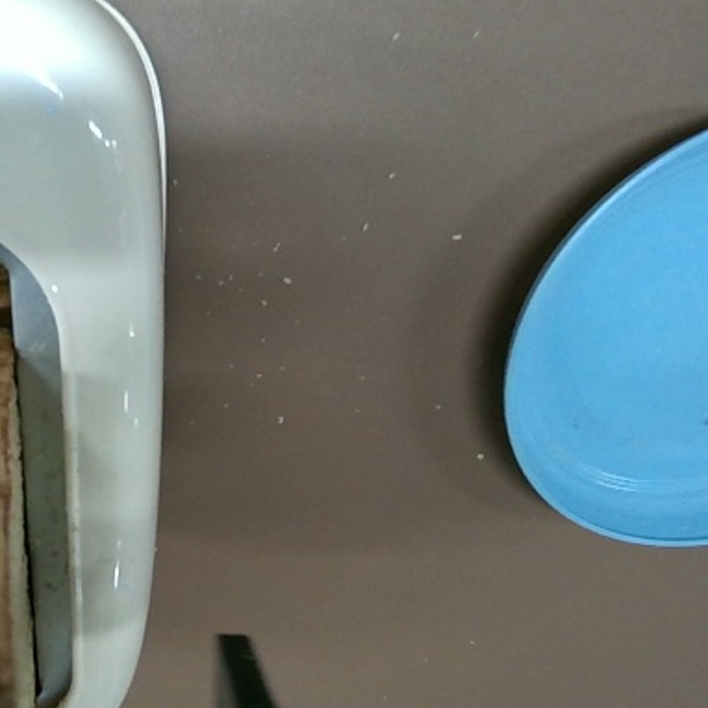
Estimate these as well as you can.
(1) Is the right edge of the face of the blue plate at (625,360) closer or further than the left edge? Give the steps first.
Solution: Normal (right, down, forward): x=0.29, y=0.38, z=-0.88
Result: further
